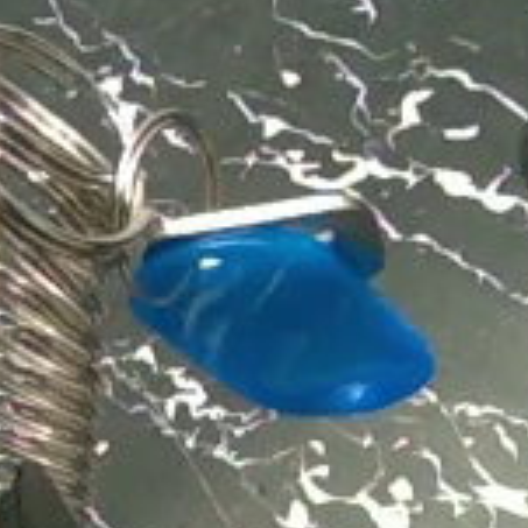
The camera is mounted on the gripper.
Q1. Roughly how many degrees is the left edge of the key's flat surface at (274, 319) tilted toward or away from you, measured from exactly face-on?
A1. 1° away from me

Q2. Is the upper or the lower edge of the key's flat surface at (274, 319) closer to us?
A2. the upper edge

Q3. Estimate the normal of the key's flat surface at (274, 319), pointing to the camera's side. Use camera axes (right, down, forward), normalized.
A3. x=-0.01, y=0.68, z=-0.73

